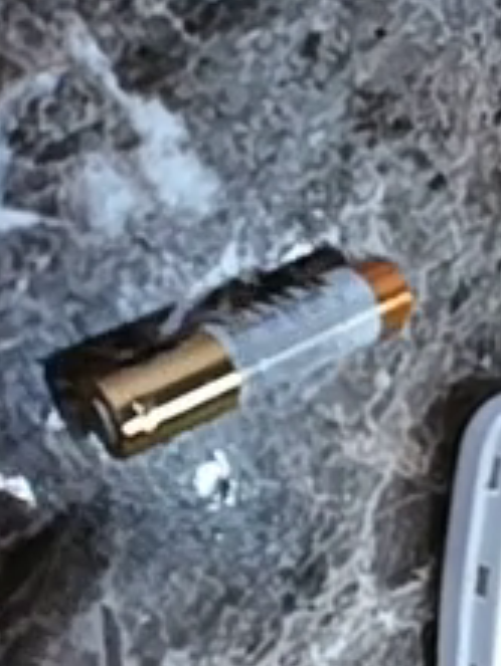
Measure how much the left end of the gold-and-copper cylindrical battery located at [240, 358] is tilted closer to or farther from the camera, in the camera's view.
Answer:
29 deg closer to the camera
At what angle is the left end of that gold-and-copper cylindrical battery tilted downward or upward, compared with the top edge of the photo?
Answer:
25 deg downward
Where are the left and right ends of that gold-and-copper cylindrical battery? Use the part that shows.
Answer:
[72, 433] and [407, 280]
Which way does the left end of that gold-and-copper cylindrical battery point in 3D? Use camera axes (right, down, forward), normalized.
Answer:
(-0.80, 0.36, -0.49)
